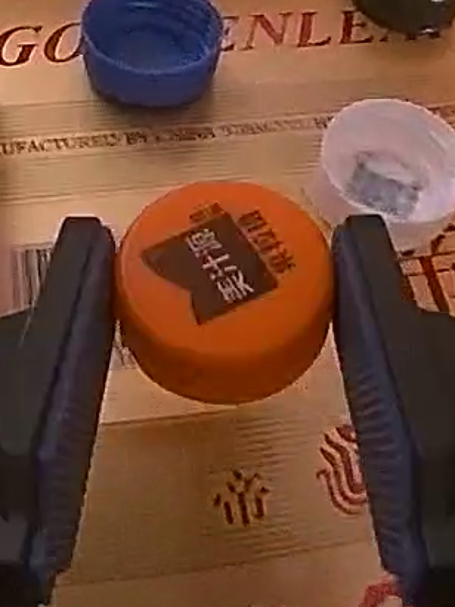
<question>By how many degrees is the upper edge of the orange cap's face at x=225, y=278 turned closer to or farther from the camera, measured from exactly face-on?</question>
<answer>farther by 30°</answer>
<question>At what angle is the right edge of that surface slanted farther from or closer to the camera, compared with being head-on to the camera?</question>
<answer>0°</answer>
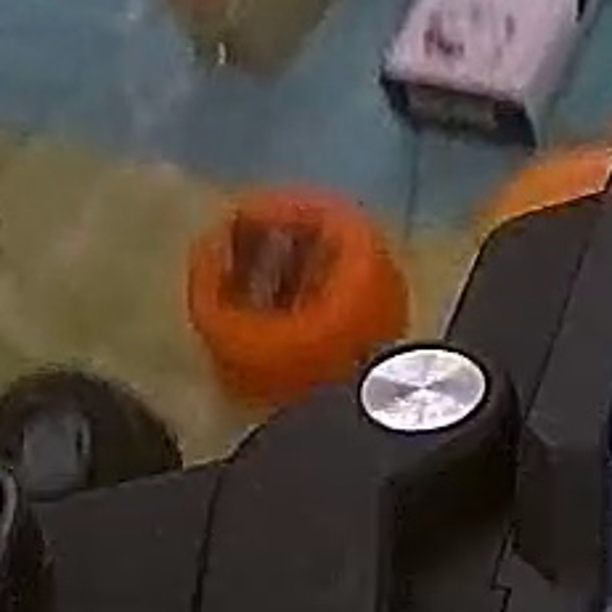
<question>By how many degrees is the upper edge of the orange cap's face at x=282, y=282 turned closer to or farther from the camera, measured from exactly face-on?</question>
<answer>farther by 36°</answer>
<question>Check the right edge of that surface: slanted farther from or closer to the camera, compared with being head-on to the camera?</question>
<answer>closer</answer>
